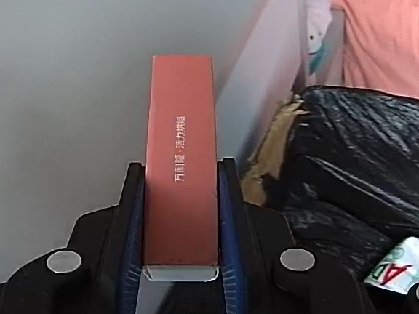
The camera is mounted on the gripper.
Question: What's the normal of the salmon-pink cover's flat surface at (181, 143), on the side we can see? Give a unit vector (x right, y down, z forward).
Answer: (0.06, -0.46, -0.89)

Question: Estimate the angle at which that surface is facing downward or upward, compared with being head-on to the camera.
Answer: upward by 29 degrees

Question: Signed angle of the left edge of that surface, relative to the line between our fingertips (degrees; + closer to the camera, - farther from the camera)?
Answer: 0

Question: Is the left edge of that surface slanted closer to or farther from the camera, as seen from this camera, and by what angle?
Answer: closer to the camera by 1 degree

